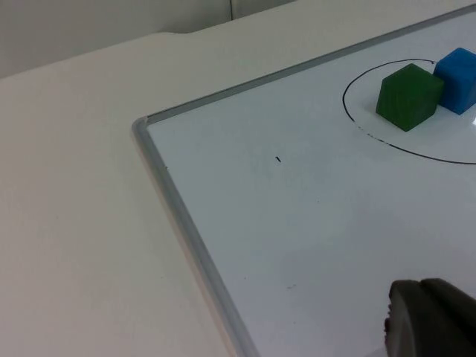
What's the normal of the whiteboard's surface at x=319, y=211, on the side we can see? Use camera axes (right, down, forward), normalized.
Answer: x=-0.07, y=-0.67, z=-0.74
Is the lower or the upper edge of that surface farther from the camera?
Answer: The upper edge
